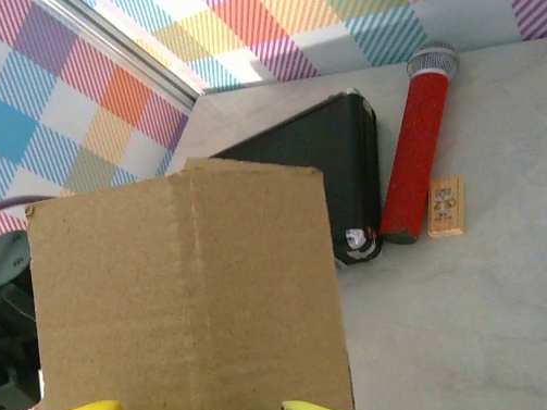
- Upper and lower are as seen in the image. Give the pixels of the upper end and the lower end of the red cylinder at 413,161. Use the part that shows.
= 430,72 and 398,243
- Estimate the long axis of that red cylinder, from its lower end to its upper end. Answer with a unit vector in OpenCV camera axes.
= (0.22, -0.92, 0.32)
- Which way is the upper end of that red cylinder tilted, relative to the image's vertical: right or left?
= right
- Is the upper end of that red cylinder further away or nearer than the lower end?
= further away
